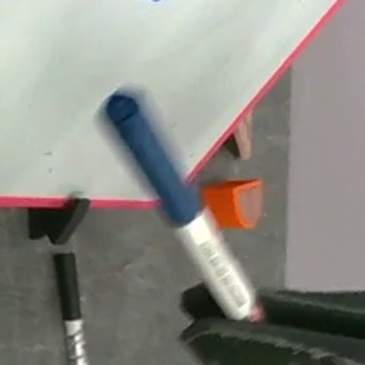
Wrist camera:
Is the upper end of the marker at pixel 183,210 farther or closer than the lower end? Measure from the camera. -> Closer
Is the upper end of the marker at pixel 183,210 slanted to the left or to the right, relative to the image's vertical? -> Left
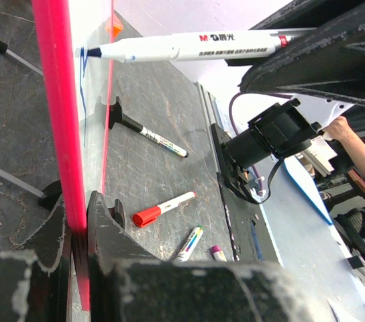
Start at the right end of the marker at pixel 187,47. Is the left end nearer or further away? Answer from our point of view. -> Nearer
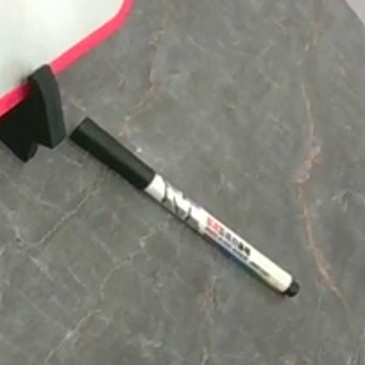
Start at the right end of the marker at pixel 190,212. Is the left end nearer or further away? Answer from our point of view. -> Nearer
